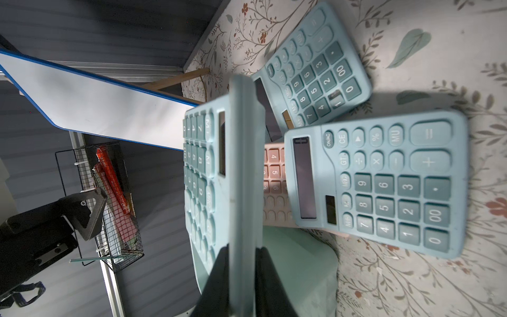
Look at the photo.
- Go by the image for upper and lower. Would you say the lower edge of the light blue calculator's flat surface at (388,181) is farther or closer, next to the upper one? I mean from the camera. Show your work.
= Normal (right, down, forward): [-0.61, 0.26, -0.75]
Result: farther
